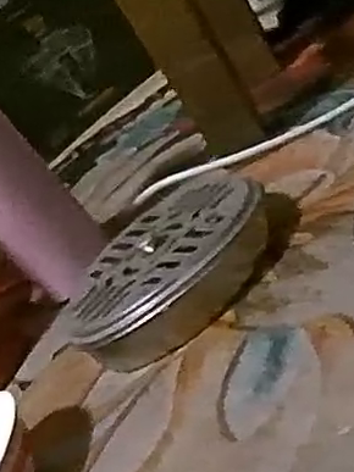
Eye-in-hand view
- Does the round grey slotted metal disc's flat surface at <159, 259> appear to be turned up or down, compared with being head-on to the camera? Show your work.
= Normal (right, down, forward): [-0.57, -0.73, -0.36]
Result: Up
